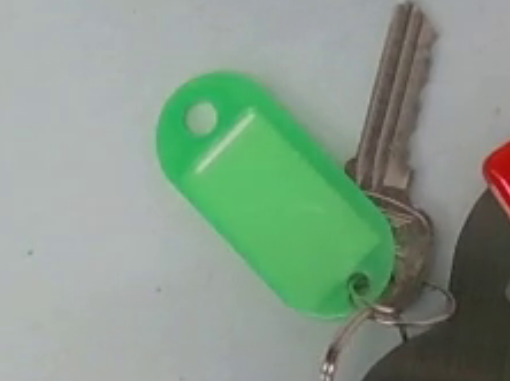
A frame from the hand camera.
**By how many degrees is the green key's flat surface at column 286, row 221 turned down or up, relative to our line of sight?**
Up by 12 degrees

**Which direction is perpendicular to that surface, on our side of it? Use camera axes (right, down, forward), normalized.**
(-0.17, -0.23, -0.96)

